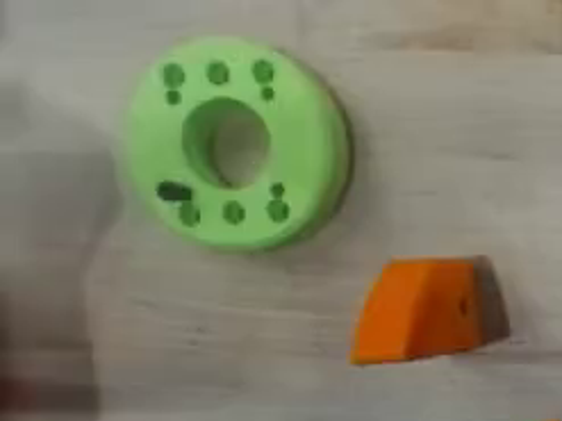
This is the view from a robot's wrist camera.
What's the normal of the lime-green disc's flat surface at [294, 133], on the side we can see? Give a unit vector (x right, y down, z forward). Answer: (-0.48, -0.08, -0.88)
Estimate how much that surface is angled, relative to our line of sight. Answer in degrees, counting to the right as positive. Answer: -28
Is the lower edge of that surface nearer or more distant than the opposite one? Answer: Nearer.
